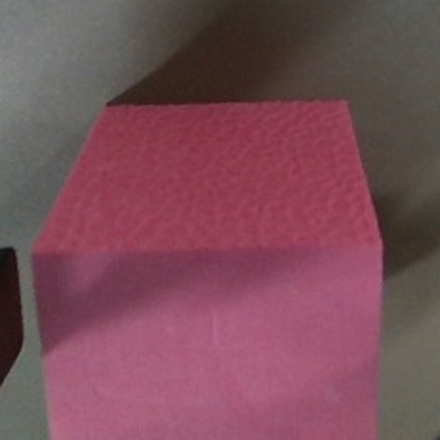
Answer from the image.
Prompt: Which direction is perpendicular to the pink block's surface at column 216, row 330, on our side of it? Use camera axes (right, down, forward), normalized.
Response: x=-0.07, y=0.51, z=-0.86

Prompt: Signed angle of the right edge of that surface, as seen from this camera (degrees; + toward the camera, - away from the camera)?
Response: 5

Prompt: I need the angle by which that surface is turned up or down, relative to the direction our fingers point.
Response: 7° down

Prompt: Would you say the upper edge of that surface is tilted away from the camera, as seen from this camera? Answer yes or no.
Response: no

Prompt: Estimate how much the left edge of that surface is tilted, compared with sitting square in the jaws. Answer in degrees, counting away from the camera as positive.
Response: 0

